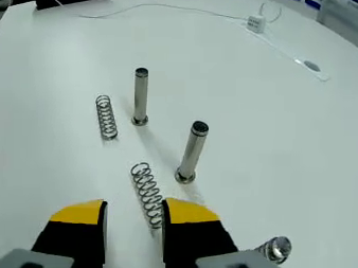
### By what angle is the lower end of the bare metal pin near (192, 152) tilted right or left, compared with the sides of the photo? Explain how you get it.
Ends: lower (182, 183); upper (201, 121)
Result: Left by 17 degrees

